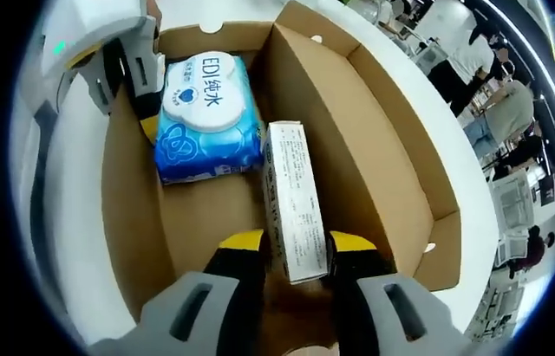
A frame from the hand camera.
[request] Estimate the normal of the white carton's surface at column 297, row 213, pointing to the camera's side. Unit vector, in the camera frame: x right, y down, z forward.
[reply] x=0.16, y=-0.35, z=-0.92
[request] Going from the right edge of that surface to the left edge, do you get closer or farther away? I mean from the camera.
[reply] Closer
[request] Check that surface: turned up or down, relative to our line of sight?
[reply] Up
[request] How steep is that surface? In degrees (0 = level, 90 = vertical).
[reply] 4 deg
